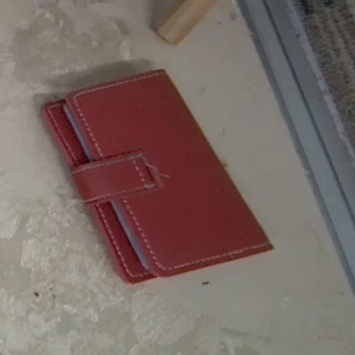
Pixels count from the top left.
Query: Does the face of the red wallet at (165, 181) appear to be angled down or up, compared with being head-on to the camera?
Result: up
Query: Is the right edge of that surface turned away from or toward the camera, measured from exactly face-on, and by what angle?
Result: away from the camera by 35°
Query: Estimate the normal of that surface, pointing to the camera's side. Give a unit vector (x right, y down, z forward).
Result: (0.56, -0.24, -0.79)
